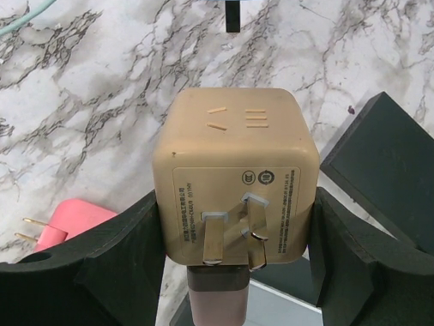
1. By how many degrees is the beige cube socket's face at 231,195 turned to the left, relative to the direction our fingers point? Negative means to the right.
-5
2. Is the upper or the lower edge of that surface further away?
lower
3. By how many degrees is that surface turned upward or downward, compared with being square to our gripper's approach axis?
up by 21°
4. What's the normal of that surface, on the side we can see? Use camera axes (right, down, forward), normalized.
x=-0.03, y=0.51, z=-0.86
